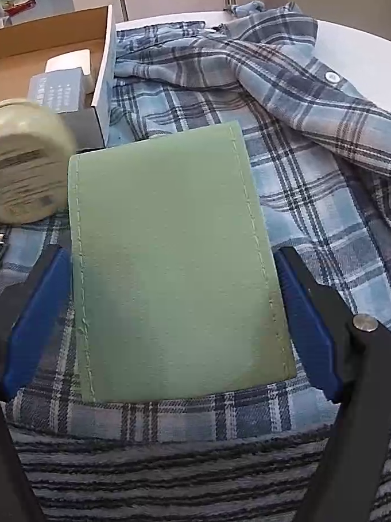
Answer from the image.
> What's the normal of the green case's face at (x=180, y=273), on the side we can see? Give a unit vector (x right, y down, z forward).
[-0.11, -0.22, -0.97]
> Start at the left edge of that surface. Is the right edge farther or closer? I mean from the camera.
Closer
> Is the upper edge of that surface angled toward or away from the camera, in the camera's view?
Away
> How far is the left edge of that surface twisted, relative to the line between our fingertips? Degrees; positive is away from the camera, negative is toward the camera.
11
